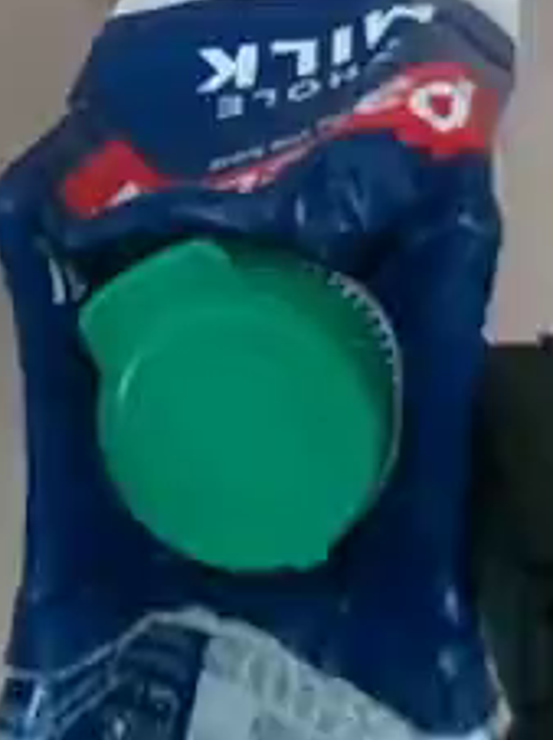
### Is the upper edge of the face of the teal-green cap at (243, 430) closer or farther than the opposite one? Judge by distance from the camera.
Closer

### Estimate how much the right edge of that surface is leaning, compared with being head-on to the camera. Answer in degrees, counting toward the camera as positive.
8

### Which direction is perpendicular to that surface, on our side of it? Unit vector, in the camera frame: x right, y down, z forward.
[-0.11, 0.41, -0.91]

